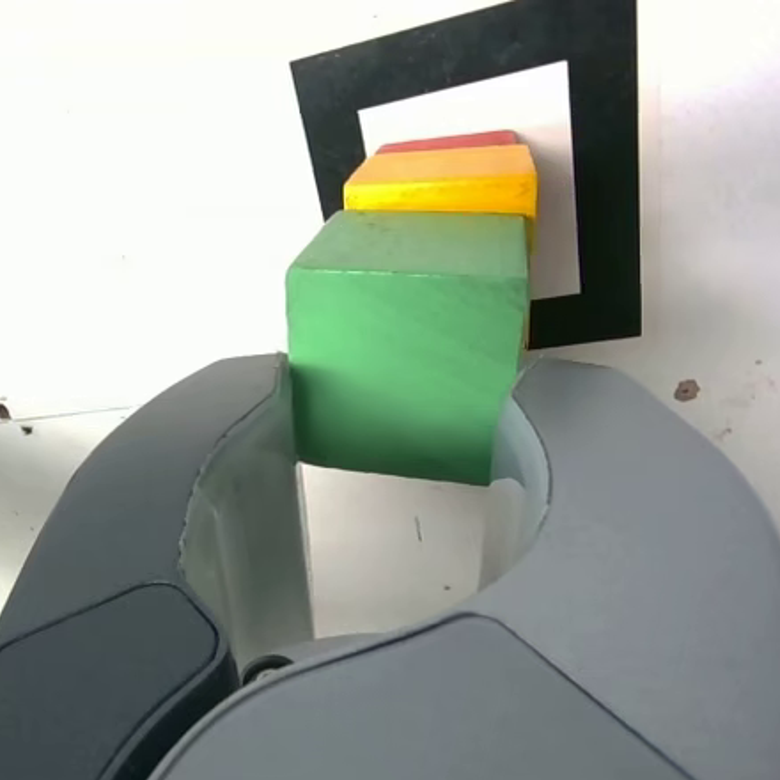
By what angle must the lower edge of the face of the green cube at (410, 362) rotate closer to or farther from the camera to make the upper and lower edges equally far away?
Turn it 16 degrees closer to the camera
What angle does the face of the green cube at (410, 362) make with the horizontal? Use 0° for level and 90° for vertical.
10 degrees
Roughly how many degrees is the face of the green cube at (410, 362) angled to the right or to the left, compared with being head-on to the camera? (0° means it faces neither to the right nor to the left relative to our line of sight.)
9 degrees left
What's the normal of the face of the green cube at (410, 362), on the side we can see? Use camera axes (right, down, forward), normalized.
[-0.17, 0.30, -0.94]
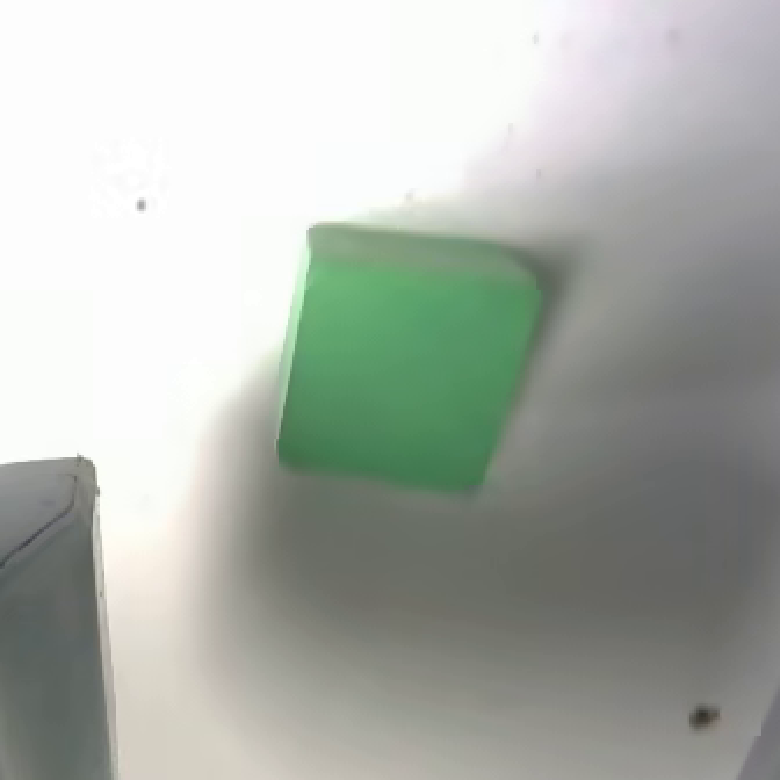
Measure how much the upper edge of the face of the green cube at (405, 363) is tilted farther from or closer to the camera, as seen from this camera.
18 degrees closer
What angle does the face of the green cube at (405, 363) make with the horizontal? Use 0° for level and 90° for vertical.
1 degree
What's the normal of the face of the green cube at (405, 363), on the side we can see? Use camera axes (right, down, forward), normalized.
[0.12, 0.33, -0.94]
